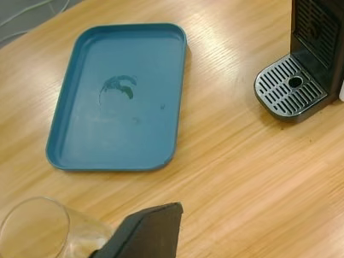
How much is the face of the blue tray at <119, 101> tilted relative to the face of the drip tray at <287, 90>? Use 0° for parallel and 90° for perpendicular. 0 deg
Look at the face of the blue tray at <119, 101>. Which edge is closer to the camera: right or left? right
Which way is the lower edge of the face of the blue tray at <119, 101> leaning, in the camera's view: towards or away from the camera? towards
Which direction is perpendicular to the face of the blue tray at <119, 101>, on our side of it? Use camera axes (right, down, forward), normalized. x=-0.34, y=-0.53, z=-0.78
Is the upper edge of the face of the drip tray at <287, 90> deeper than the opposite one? yes
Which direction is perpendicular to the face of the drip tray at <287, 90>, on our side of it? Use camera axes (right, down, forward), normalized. x=-0.34, y=-0.52, z=-0.78
